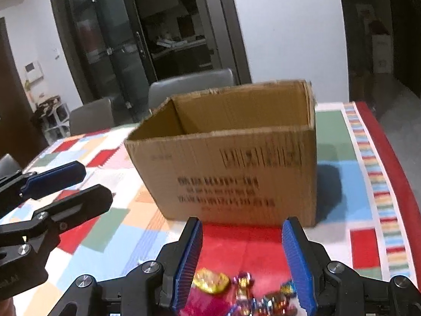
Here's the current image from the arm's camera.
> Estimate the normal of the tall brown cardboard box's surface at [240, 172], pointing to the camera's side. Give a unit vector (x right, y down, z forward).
(-0.33, 0.61, -0.72)
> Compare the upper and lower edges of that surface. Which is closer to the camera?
the upper edge
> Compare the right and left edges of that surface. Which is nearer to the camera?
the right edge
